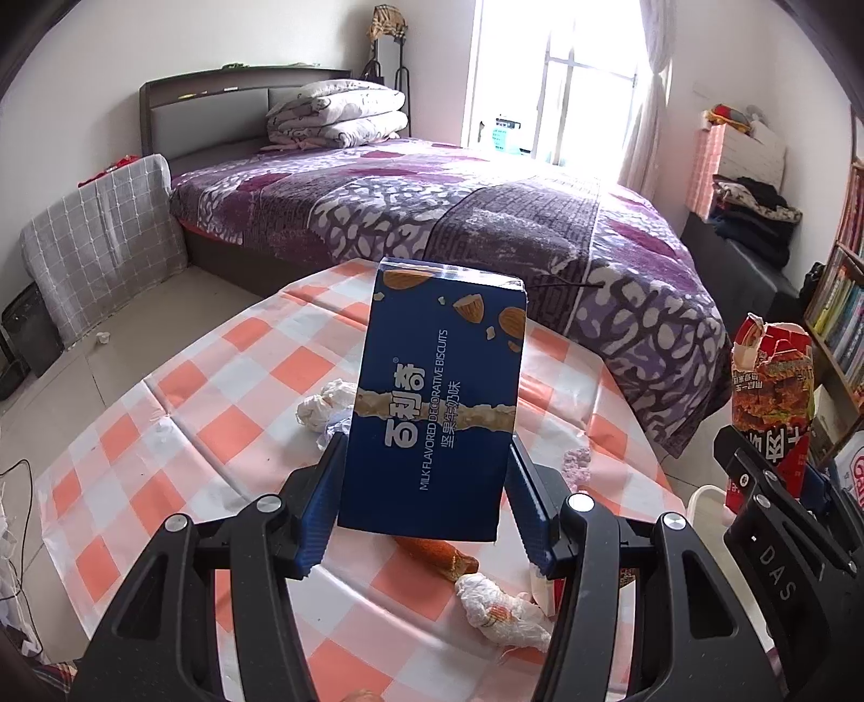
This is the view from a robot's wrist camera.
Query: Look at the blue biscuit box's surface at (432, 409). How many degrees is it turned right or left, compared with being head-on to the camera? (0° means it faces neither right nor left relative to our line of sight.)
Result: 5° right
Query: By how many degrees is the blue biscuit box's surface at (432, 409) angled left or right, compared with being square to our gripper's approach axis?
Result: 3° right
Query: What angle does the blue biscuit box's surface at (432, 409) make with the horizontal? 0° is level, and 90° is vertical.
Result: 37°
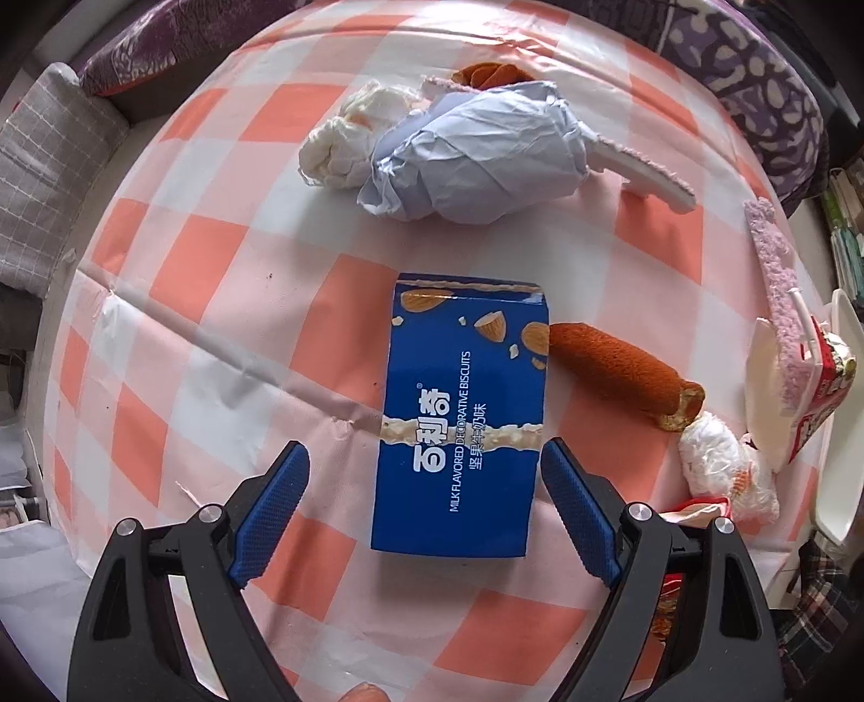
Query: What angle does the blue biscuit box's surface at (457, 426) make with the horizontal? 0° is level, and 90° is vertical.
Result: 1°
